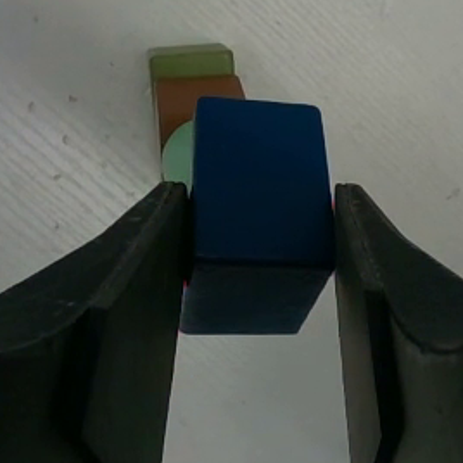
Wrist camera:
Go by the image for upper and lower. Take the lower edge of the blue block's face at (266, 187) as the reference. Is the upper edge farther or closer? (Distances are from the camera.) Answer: Farther
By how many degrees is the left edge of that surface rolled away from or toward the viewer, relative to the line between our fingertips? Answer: Toward the viewer by 9°
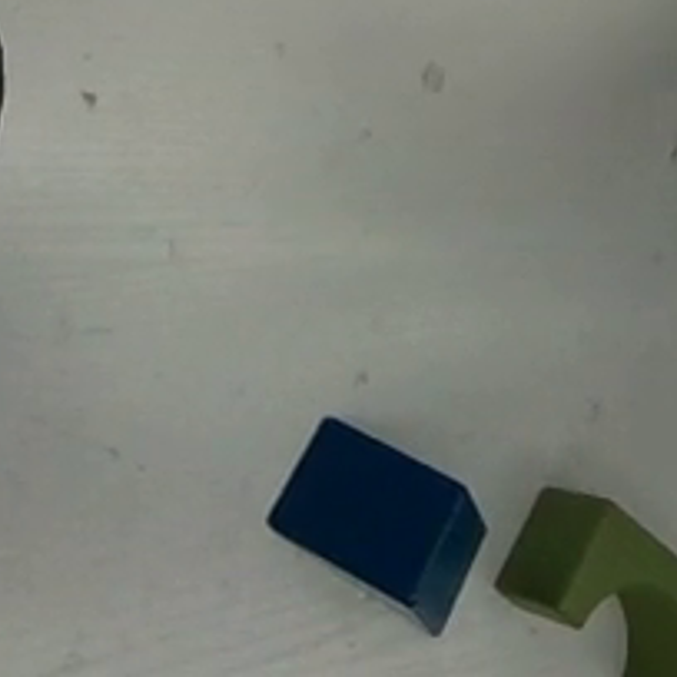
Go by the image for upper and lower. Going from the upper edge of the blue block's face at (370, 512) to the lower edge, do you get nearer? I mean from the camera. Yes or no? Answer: Yes
